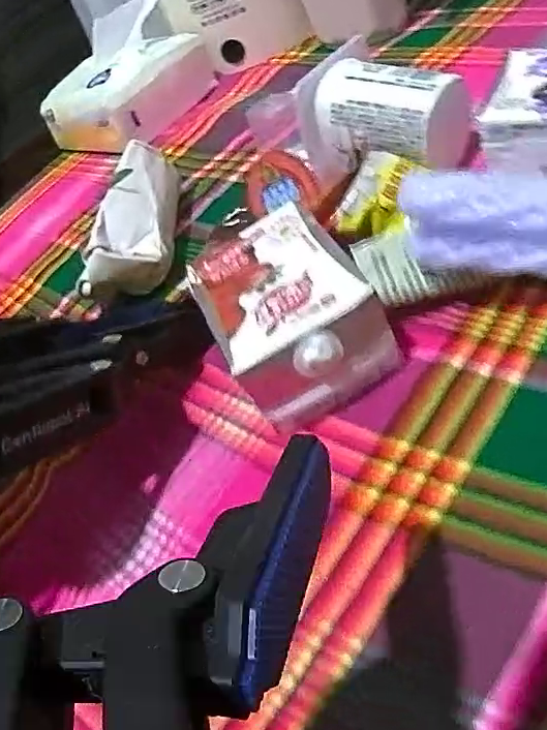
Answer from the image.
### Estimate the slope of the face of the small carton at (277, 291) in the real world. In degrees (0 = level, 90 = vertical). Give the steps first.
Normal (right, down, forward): (-0.43, -0.64, -0.63)
Up: (-0.41, -0.62, -0.67)
Result: 3°

